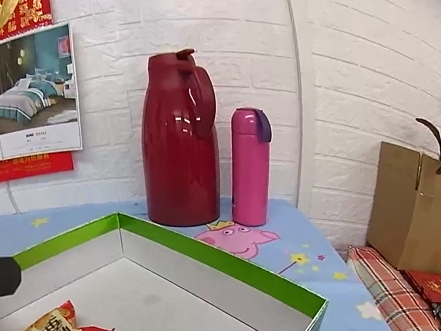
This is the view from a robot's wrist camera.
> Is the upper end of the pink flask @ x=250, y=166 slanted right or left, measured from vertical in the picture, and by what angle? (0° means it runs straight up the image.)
1 degree left.
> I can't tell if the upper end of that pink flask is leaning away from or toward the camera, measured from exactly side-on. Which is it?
Toward the camera.
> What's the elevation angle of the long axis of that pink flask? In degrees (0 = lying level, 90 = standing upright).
88 degrees.
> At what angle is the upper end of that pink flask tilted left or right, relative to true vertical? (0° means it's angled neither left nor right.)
2 degrees left.
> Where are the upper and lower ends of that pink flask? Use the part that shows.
x=247, y=107 and x=250, y=227
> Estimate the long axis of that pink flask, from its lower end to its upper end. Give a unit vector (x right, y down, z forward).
[-0.03, -0.98, -0.21]
